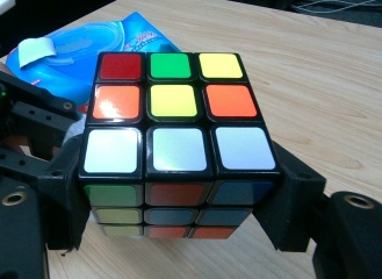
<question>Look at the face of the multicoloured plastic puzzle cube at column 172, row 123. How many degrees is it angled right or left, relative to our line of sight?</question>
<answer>8 degrees right.</answer>
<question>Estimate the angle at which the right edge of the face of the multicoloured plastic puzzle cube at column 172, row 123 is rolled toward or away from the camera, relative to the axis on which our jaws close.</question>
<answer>1 degree away.</answer>
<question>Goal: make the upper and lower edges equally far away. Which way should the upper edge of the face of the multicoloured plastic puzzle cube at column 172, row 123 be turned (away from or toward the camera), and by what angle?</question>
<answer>Turn it 35 degrees toward the camera.</answer>
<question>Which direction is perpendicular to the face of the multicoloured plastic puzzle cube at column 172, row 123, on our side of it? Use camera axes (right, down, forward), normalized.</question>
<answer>(0.18, -0.51, -0.84)</answer>
